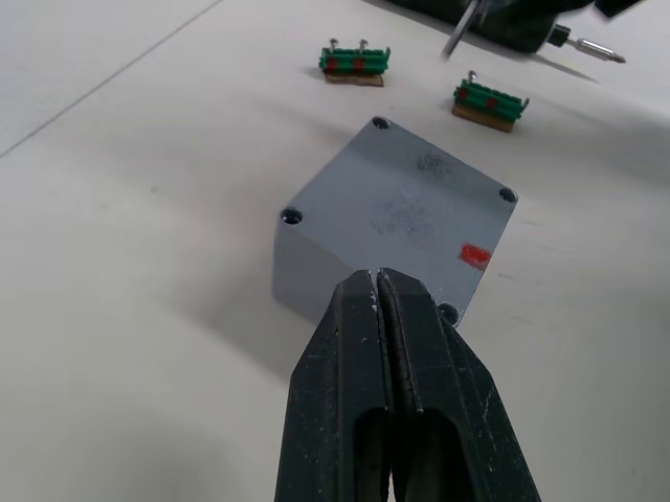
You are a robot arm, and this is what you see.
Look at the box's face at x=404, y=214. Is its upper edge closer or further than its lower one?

Further

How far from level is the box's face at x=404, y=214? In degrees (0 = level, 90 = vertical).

0 deg

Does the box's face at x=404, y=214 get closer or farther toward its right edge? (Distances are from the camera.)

Farther

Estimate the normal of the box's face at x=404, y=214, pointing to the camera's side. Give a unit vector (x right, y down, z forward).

(0.18, -0.54, -0.82)

